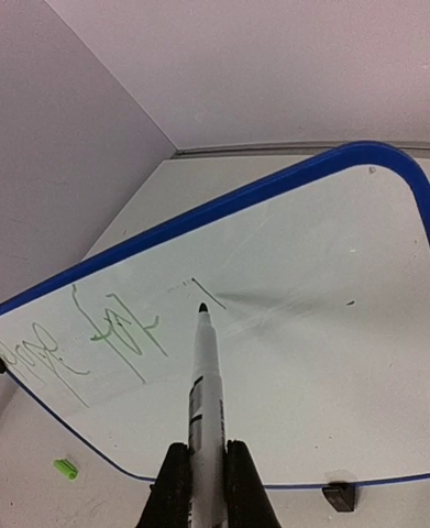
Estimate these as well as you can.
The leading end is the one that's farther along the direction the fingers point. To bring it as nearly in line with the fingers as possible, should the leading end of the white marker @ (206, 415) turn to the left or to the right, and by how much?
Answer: turn it to the right by 1 deg
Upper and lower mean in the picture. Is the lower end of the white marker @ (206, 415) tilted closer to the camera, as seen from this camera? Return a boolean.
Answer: true
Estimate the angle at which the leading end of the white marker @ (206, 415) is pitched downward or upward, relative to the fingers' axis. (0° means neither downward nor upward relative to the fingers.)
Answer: downward by 2 deg
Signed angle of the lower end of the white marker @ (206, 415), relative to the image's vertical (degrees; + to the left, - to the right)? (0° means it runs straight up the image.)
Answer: -1
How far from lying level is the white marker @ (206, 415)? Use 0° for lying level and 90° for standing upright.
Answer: 16 deg
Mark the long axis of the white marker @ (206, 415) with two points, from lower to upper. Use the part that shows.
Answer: (208, 527) and (205, 304)
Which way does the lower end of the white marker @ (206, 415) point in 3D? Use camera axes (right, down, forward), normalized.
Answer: (0.03, 0.41, -0.91)
